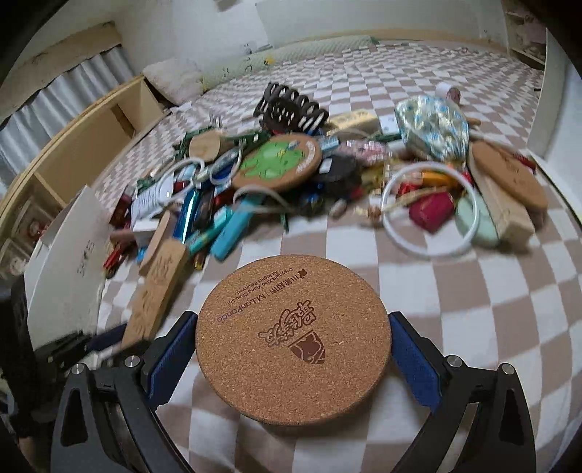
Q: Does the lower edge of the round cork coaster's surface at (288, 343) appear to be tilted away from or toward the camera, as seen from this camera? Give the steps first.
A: Normal (right, down, forward): x=-0.07, y=-0.75, z=-0.65
Result: toward
